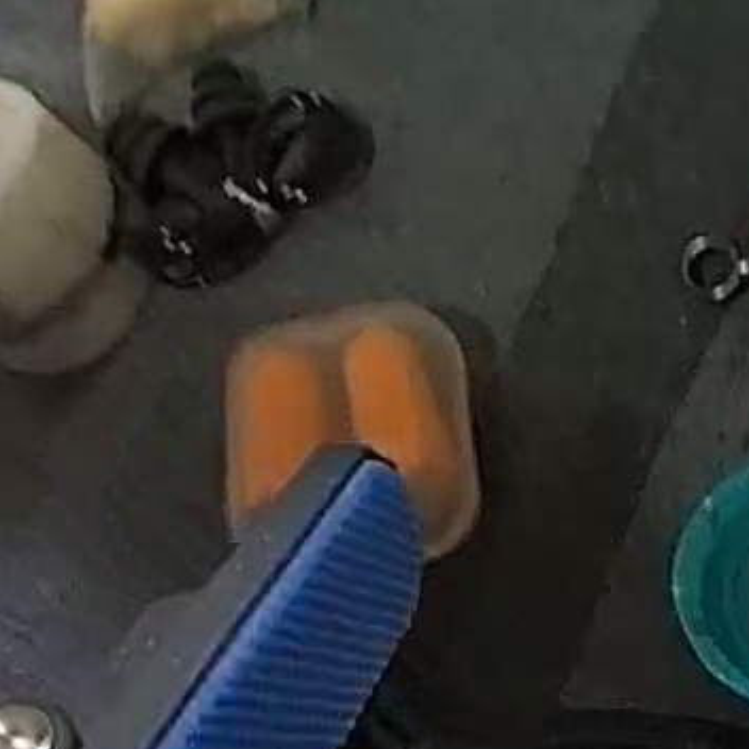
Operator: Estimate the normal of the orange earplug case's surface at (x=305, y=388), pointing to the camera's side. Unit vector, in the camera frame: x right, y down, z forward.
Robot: x=-0.34, y=-0.12, z=-0.93
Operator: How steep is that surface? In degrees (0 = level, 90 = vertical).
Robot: 10 deg
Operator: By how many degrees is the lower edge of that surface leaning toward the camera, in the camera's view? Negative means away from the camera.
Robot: 7
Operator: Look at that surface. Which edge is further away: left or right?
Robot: the left edge
